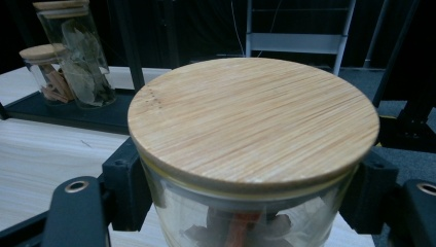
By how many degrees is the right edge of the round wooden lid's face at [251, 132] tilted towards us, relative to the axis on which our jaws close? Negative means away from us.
0
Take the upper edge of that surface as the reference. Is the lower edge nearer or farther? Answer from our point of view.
Nearer.
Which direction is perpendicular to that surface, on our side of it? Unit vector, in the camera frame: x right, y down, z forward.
[0.00, -0.80, -0.60]
